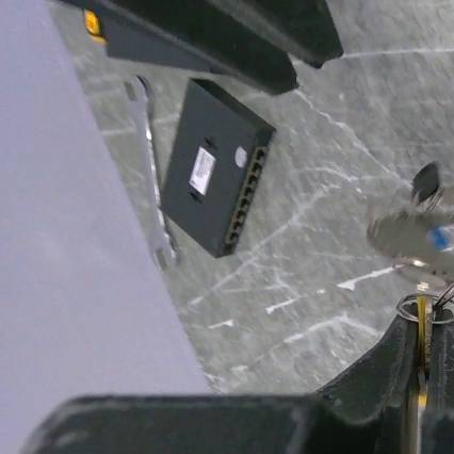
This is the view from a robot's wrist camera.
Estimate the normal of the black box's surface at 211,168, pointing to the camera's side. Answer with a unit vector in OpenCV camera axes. (-0.75, 0.19, -0.63)
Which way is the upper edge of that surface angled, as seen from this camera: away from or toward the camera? toward
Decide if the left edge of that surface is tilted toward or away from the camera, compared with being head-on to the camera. away
